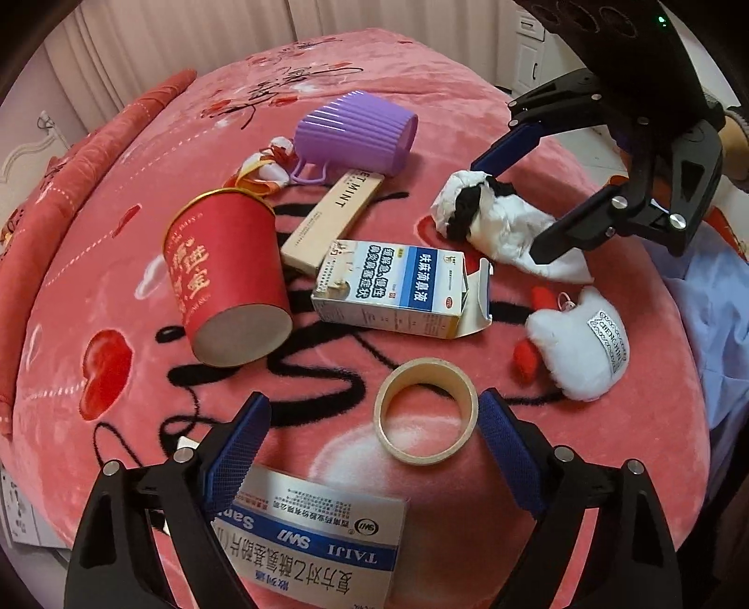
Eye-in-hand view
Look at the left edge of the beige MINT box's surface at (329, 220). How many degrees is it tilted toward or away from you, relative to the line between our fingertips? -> 0°
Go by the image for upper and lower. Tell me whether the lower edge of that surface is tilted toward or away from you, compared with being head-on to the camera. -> toward me
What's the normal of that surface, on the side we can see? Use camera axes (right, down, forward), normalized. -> x=0.03, y=-0.45, z=-0.89
